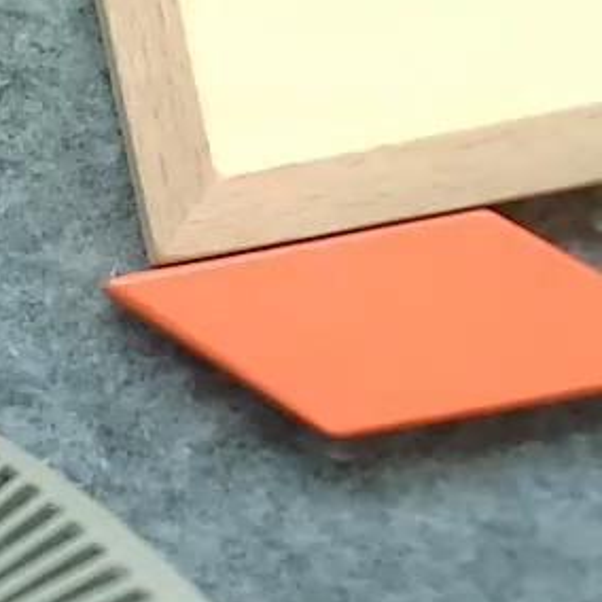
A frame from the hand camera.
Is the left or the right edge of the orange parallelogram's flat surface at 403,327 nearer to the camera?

The left edge.

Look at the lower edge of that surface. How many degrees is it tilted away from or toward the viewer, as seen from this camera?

Toward the viewer by 2 deg.

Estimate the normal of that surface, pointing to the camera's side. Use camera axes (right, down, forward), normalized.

(0.22, -0.05, -0.98)

